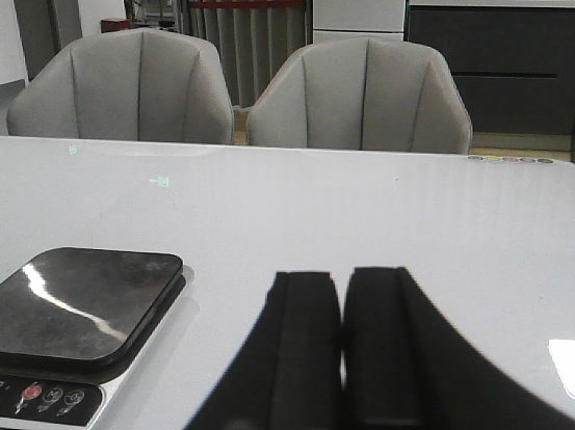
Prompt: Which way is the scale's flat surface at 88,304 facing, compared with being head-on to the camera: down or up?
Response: up

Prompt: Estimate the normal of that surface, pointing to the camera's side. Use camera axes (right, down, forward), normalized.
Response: x=-0.02, y=-0.90, z=-0.44

